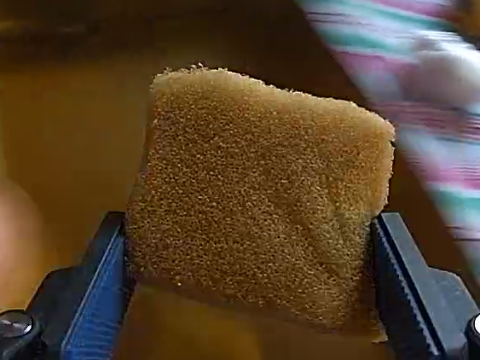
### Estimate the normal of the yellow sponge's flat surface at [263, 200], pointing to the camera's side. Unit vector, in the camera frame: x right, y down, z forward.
(-0.02, -0.13, -0.99)

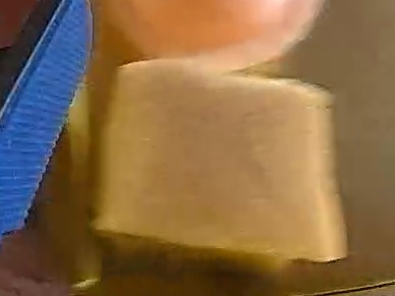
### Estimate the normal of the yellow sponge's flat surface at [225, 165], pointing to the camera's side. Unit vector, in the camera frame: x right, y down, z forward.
(0.16, -0.21, -0.97)

